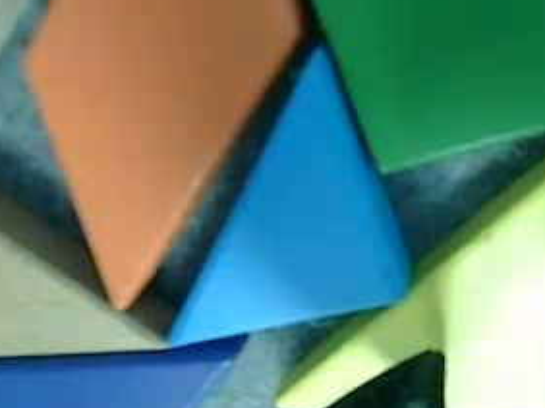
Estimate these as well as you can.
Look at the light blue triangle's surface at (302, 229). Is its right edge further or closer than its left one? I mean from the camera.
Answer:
closer
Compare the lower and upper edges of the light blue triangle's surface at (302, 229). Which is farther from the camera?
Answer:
the lower edge
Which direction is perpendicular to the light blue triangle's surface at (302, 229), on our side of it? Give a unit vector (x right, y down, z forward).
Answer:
x=-0.29, y=0.52, z=-0.81
